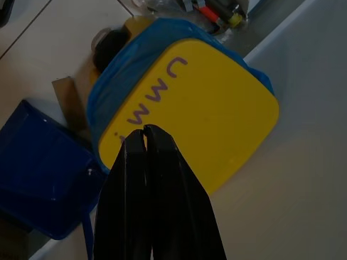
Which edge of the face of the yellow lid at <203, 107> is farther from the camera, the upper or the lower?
Lower
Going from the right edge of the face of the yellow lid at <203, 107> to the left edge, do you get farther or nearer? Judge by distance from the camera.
Nearer
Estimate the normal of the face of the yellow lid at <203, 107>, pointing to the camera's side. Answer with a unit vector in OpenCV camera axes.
x=0.31, y=0.53, z=-0.79
